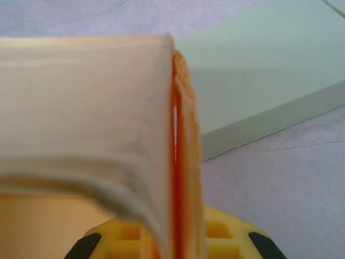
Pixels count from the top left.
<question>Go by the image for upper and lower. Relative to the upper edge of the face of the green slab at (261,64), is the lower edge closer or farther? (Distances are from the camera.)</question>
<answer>closer</answer>
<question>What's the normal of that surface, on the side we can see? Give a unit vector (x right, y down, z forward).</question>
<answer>x=-0.24, y=-0.43, z=-0.87</answer>
